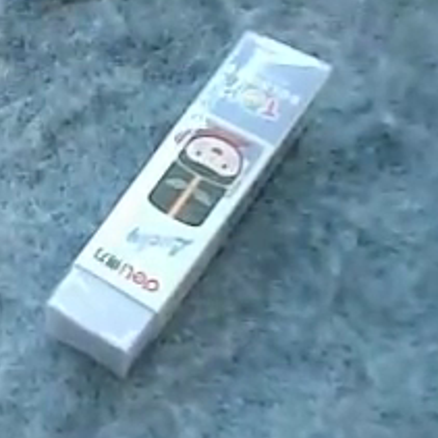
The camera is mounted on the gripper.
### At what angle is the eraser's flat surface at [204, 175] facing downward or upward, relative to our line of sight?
Up by 26 degrees

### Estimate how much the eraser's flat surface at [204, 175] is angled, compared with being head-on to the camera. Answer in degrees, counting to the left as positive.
-9

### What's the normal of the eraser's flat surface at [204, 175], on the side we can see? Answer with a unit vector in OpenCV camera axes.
x=0.16, y=-0.39, z=-0.91

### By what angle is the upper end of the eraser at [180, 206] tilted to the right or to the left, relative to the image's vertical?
Right by 34 degrees

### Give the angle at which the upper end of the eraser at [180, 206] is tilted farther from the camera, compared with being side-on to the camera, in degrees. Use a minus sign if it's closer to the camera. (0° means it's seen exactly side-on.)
23

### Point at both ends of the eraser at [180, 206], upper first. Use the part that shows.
[288, 44] and [81, 353]

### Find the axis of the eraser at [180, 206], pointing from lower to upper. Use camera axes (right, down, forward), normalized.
x=0.48, y=-0.79, z=0.39

